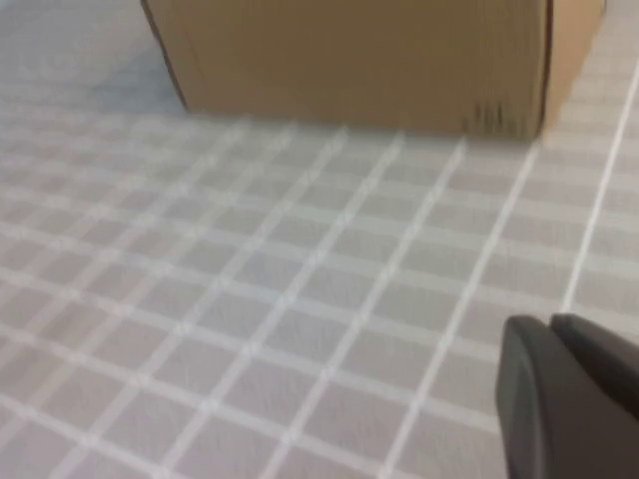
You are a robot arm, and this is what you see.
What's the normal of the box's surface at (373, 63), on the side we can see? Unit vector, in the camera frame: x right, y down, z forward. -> x=-0.44, y=0.69, z=-0.58
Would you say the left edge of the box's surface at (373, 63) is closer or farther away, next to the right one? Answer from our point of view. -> Farther away
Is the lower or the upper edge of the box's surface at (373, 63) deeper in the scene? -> The lower edge
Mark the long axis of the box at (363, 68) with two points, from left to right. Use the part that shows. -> (145, 62) and (593, 73)
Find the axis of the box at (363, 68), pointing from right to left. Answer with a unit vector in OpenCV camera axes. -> x=-0.86, y=-0.16, z=0.48
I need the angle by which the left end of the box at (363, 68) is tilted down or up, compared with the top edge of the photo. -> Up by 1 degree
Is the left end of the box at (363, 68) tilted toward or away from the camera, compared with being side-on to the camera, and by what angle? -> Away from the camera by 30 degrees
